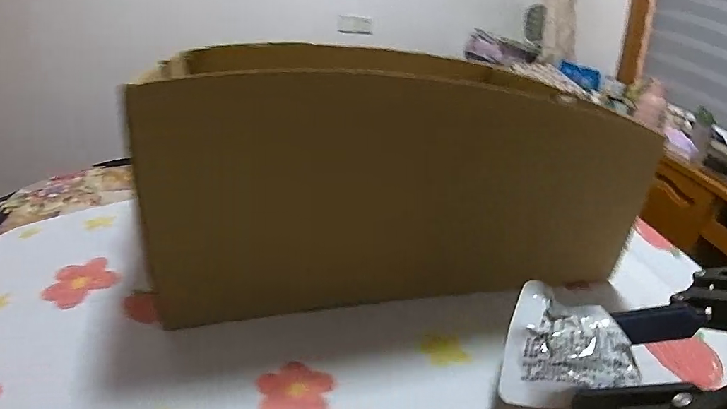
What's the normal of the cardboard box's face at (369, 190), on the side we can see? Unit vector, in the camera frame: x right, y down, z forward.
[0.29, 0.45, -0.84]

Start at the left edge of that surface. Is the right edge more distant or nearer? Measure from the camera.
more distant

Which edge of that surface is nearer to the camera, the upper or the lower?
upper

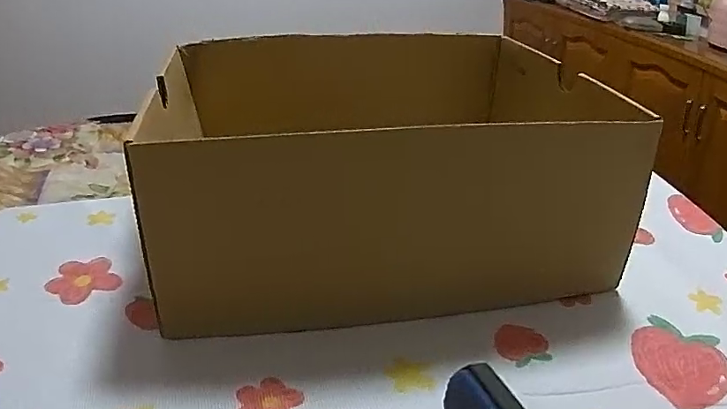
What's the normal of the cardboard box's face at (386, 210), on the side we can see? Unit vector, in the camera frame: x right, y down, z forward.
[0.21, 0.51, -0.83]

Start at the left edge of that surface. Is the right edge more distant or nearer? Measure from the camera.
more distant

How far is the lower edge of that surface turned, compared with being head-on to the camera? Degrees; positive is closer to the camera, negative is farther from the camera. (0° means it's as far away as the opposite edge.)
-32

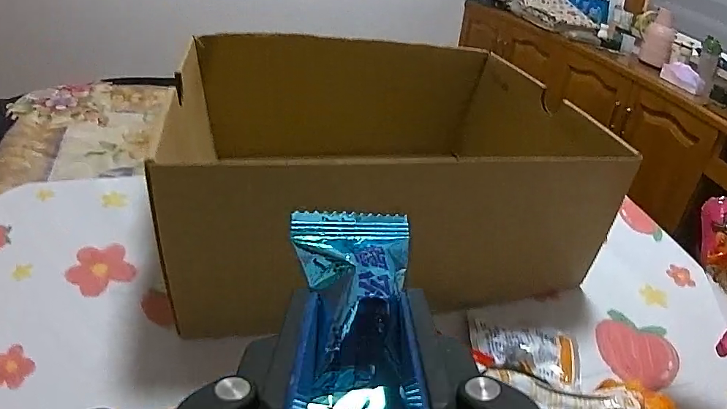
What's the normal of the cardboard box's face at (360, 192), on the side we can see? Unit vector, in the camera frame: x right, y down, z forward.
[0.25, 0.61, -0.75]

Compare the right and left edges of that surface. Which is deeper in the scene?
right

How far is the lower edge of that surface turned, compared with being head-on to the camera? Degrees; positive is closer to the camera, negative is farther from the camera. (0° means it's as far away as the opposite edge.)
-38

